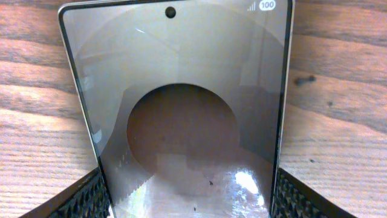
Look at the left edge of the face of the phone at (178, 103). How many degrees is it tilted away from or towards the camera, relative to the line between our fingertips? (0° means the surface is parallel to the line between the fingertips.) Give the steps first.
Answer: Normal (right, down, forward): x=-0.01, y=0.35, z=-0.94
Line between the fingertips: x=1.00, y=0.01, z=-0.01
Result: 0°
